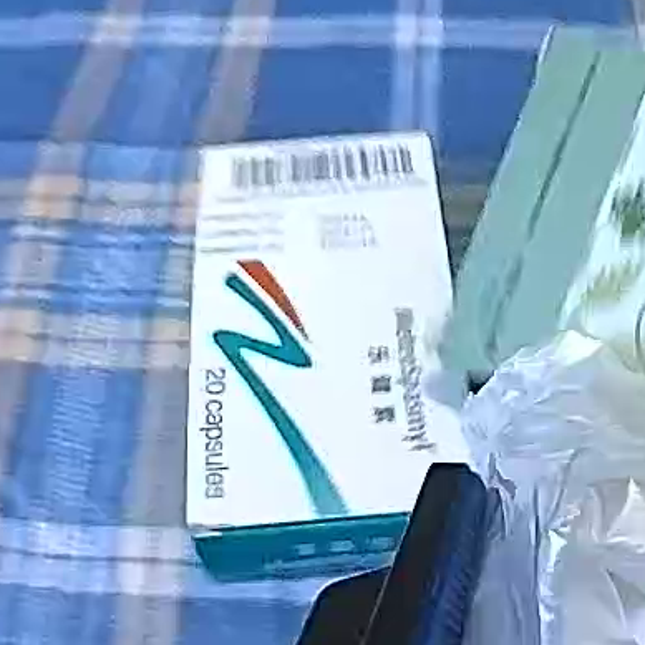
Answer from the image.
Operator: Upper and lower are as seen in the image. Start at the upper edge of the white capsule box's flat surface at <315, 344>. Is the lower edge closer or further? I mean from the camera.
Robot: Closer.
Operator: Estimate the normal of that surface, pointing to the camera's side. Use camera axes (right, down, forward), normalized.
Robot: [-0.09, -0.62, -0.78]
